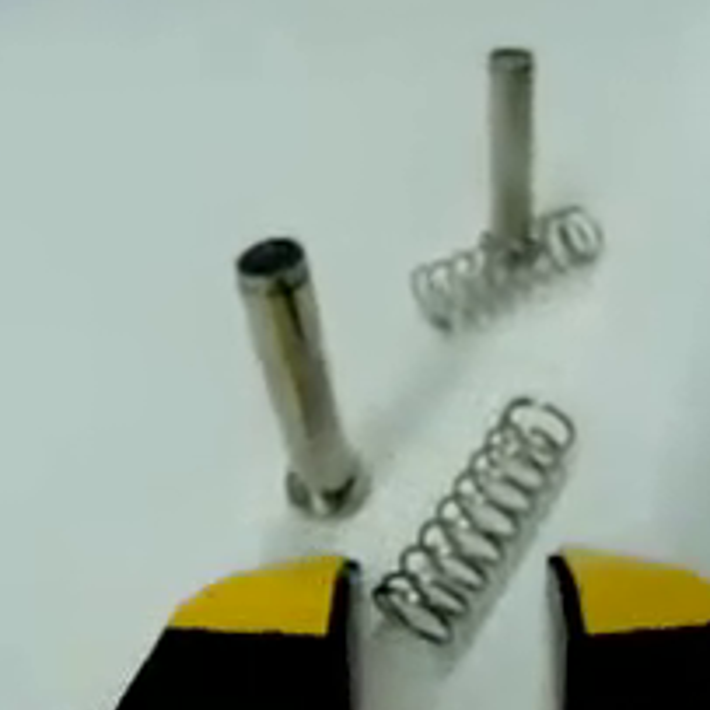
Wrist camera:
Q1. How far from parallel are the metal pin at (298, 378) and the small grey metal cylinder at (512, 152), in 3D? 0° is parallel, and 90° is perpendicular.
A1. 1 deg

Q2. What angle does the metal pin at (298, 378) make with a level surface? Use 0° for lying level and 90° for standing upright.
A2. 90 deg

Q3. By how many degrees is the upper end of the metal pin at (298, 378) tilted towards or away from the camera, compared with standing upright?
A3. 0 deg

